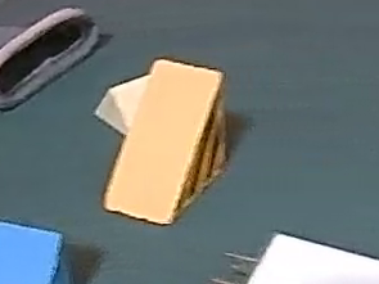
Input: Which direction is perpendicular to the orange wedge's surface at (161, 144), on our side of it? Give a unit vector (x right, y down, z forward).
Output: x=-0.37, y=-0.28, z=-0.88
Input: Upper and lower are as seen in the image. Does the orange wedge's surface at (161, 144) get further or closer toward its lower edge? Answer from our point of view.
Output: Closer.
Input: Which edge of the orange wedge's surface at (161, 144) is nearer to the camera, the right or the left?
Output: Right.
